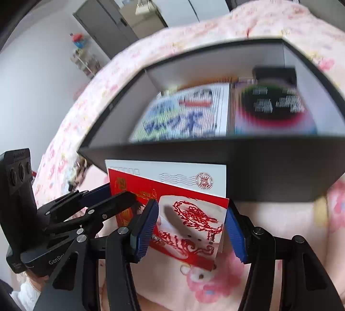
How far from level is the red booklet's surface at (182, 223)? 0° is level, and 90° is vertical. 42 deg
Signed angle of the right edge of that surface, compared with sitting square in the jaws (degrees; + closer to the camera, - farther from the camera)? 26
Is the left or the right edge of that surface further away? Left
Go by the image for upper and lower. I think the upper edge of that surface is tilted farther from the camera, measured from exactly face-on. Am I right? No
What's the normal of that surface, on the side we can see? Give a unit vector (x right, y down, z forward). x=-0.53, y=0.17, z=-0.83
